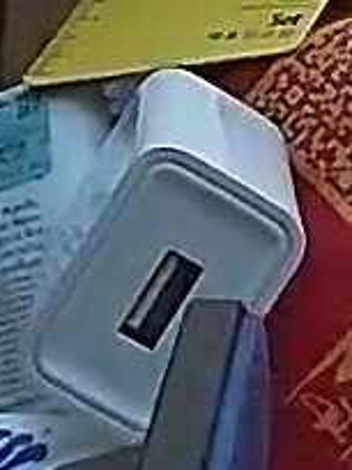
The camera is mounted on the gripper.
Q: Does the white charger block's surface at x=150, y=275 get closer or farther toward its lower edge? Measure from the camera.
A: farther
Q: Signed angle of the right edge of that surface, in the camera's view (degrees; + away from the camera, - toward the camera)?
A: -6
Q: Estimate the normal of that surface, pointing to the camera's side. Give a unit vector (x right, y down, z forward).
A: (-0.09, 0.25, -0.96)
